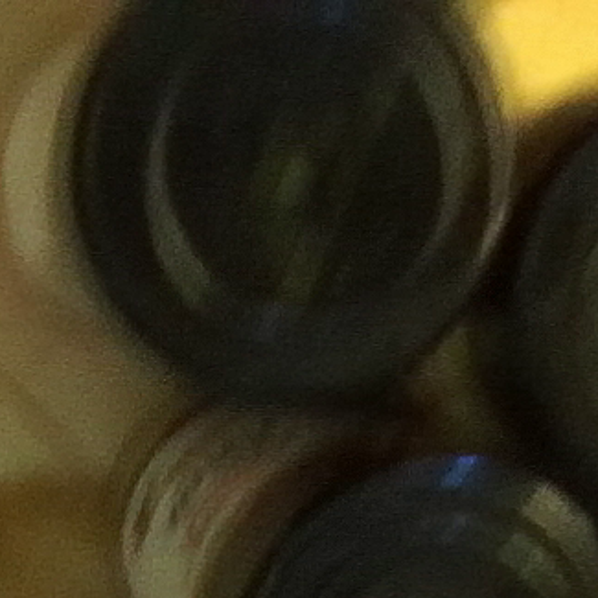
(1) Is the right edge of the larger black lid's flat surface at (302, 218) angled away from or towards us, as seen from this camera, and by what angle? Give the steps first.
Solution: Normal (right, down, forward): x=0.20, y=-0.02, z=-0.98
Result: away by 12°
